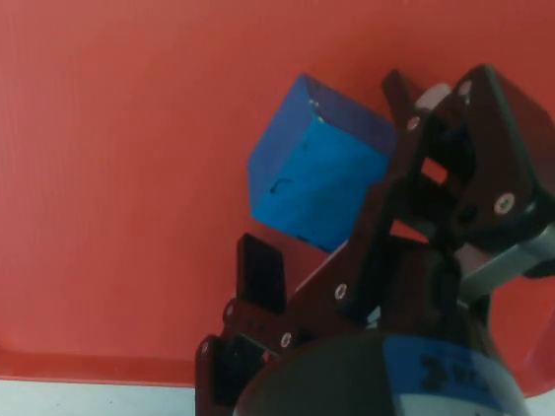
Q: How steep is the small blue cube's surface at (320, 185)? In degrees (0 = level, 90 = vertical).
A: 5°
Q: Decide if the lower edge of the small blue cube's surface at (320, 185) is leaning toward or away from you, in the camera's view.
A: away
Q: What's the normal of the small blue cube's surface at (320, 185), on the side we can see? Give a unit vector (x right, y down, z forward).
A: [-0.01, 0.55, -0.84]
